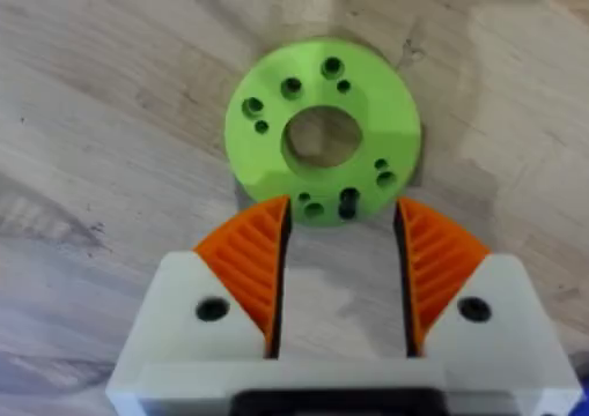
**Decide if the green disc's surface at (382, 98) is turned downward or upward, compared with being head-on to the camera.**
Down.

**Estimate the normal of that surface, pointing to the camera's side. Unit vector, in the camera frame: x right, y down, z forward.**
[-0.07, 0.48, -0.88]

